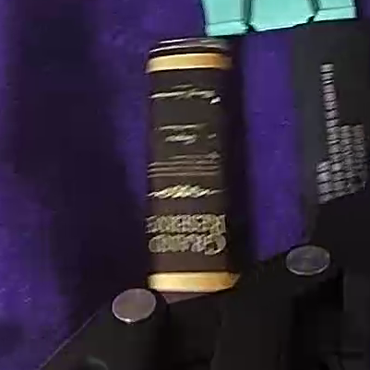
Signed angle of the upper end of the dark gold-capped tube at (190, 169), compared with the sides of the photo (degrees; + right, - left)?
1
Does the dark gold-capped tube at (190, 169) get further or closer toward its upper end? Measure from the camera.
further
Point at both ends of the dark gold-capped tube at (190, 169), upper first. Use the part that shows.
(198, 37) and (191, 300)
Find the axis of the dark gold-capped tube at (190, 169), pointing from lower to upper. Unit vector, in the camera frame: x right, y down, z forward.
x=0.05, y=-0.98, z=0.20
